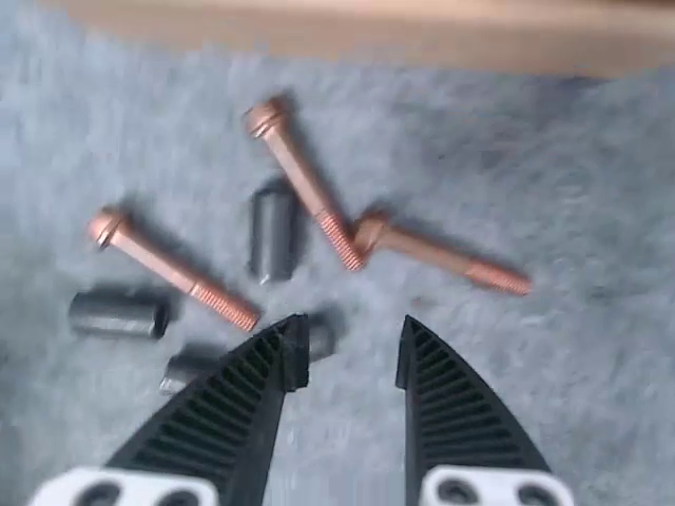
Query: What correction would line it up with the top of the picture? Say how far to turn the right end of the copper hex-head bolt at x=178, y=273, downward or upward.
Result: Turn it up by 34 degrees.
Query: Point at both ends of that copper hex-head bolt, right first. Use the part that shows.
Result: x=254, y=324 and x=94, y=217
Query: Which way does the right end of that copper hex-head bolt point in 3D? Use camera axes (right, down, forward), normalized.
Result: x=0.79, y=0.59, z=0.19
